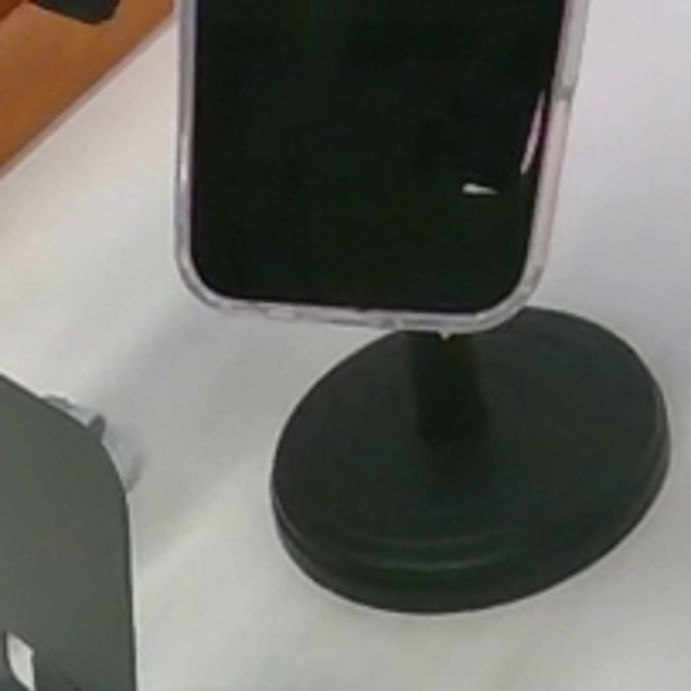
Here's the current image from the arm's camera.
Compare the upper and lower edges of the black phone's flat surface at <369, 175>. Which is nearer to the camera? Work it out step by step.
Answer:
Normal (right, down, forward): [-0.23, 0.27, -0.94]
Result: Upper
